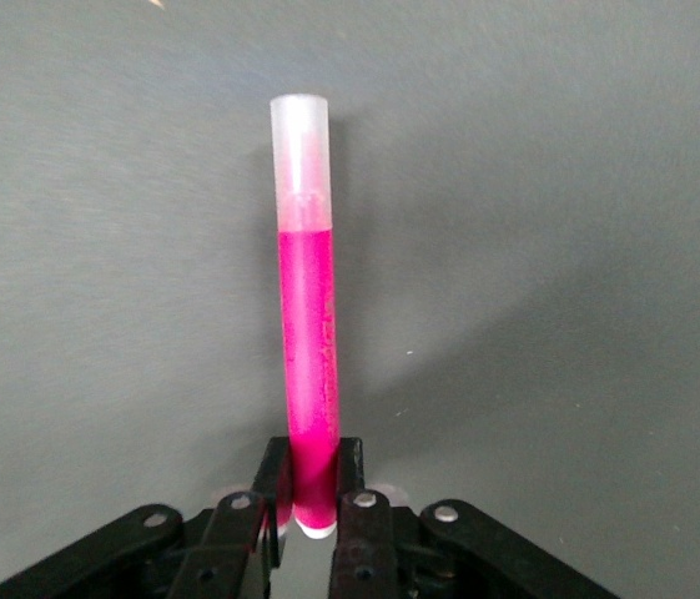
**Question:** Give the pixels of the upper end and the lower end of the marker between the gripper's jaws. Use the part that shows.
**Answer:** [297, 95] and [319, 537]

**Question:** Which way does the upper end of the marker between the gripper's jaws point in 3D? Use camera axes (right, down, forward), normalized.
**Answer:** x=-0.03, y=-0.98, z=-0.17

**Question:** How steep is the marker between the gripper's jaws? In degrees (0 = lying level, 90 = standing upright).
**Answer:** 2 degrees

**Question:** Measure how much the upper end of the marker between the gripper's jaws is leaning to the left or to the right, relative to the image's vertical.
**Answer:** 3 degrees left

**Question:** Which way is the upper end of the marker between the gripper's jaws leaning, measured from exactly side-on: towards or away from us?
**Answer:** towards

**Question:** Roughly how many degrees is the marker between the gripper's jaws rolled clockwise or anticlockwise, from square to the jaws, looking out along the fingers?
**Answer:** 1 degree anticlockwise

